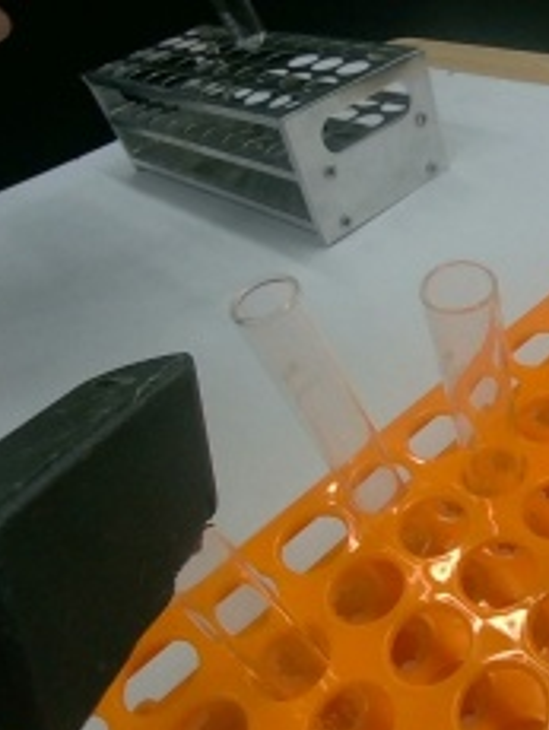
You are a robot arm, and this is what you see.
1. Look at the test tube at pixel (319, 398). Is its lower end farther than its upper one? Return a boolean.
True
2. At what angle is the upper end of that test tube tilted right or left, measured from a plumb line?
Left by 3°
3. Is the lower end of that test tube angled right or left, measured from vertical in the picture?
Right
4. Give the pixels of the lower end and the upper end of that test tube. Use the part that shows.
(383, 507) and (253, 284)
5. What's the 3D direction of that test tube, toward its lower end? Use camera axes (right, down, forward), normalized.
x=0.40, y=0.67, z=0.63
